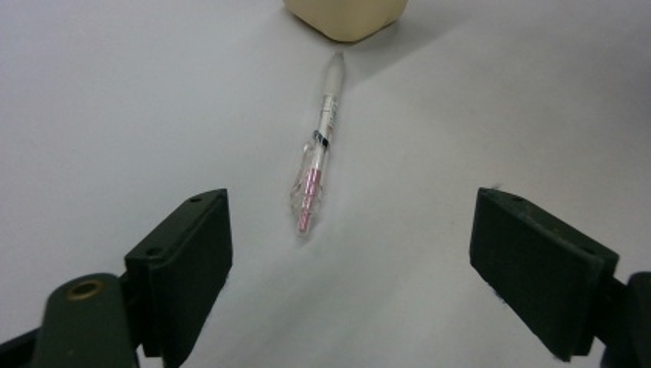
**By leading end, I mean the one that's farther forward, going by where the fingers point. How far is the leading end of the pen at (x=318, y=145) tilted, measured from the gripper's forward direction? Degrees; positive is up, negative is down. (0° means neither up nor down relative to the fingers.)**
40

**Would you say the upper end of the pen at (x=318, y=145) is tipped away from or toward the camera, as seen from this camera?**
away from the camera

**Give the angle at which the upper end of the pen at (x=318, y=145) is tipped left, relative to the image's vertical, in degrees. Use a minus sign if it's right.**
-14

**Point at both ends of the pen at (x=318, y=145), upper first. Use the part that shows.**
(x=342, y=52) and (x=295, y=234)

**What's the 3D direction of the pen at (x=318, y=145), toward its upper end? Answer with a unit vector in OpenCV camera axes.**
[0.19, -0.83, 0.53]

